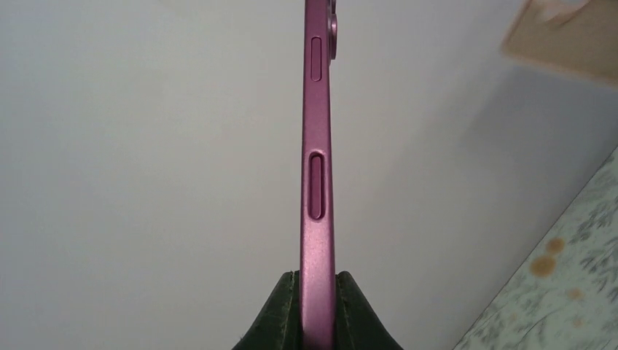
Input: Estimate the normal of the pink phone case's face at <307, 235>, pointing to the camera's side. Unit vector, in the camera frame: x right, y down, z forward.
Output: (0.00, -0.38, -0.93)
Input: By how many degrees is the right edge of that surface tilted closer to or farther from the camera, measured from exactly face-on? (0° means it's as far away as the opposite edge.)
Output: 0 deg
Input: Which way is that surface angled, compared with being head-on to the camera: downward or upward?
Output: Up
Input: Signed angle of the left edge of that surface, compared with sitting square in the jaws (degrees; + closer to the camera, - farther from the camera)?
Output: 2
